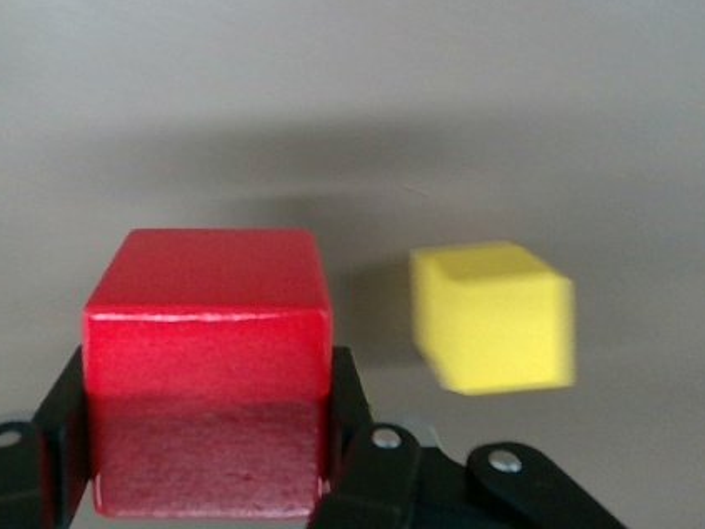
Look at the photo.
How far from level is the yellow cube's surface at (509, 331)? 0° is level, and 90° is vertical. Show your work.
Normal (right, down, forward): (0.03, 0.14, -0.99)
Up: (0.17, 0.34, -0.93)
Result: 14°
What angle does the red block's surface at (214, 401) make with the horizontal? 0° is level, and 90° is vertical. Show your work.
Normal (right, down, forward): (0.15, 0.34, -0.93)
Up: (0.17, 0.34, -0.93)
Result: 1°
